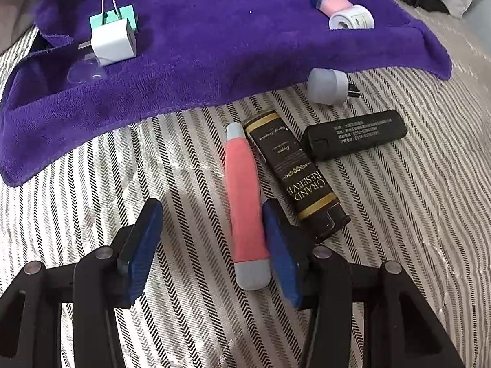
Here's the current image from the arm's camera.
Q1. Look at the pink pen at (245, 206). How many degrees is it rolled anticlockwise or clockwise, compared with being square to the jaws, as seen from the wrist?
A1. Anticlockwise by 4 deg

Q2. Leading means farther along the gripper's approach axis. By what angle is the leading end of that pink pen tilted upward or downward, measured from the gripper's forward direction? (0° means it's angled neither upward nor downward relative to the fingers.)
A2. Up by 49 deg

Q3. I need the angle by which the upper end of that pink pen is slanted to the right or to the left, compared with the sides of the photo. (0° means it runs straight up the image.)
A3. Left by 5 deg

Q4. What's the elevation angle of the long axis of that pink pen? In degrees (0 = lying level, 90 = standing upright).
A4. 2 deg

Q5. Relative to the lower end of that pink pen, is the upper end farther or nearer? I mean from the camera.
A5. Farther

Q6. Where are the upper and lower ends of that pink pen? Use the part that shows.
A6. (236, 122) and (252, 290)

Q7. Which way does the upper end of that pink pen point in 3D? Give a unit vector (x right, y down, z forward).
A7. [-0.11, -0.96, 0.25]

